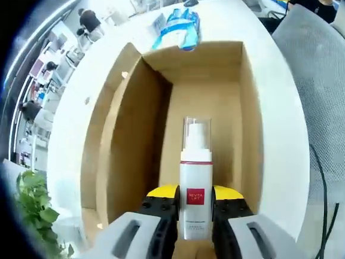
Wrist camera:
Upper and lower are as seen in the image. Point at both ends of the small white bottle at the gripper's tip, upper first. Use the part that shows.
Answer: [195, 117] and [195, 239]
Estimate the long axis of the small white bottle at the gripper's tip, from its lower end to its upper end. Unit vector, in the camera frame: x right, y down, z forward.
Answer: (0.07, -0.94, 0.33)
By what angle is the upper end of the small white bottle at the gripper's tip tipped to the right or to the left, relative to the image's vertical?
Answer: 0 degrees.
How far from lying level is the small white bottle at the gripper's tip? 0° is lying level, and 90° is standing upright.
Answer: 2 degrees.
